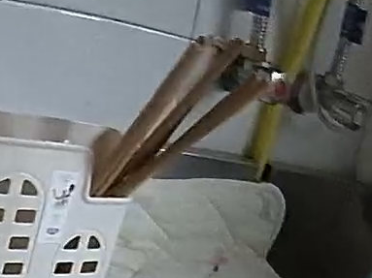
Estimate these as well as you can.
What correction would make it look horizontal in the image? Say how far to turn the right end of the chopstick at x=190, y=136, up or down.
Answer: turn it 38° down
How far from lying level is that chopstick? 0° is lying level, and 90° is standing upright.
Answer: 55°
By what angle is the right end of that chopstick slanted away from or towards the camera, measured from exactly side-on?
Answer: 15° towards
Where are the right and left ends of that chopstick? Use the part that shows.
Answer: x=267, y=76 and x=112, y=196
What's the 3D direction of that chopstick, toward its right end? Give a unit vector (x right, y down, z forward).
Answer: [0.77, -0.59, -0.26]
